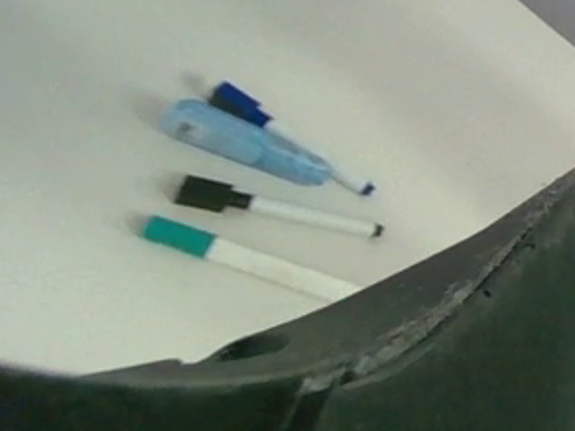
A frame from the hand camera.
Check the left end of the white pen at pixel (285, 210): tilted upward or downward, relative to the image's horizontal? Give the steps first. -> Ends: left (177, 187); right (382, 232)
Result: up
